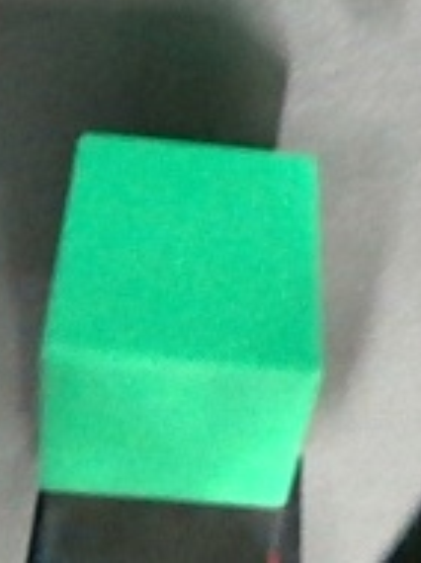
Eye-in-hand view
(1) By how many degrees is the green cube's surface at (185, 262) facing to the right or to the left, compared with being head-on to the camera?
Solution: to the right by 8°
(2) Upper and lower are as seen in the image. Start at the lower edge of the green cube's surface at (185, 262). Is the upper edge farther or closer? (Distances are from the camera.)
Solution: farther
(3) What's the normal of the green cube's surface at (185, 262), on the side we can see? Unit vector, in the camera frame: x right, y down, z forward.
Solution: (0.12, -0.60, -0.79)
